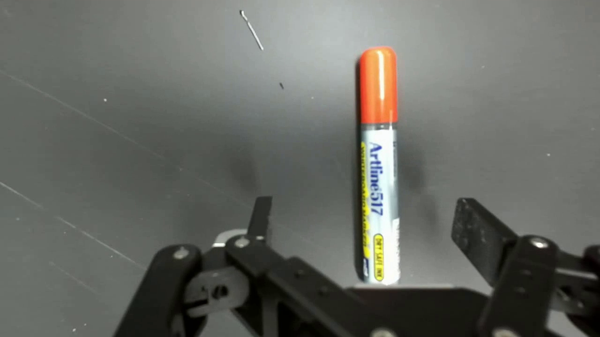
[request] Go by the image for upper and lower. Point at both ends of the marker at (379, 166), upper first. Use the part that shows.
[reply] (378, 47) and (380, 284)
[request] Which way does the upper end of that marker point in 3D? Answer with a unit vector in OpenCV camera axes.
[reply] x=-0.04, y=-0.99, z=-0.12
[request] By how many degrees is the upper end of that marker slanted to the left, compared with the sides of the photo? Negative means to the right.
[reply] 1
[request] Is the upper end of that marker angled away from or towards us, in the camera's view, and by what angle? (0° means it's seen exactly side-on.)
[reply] towards us by 8 degrees
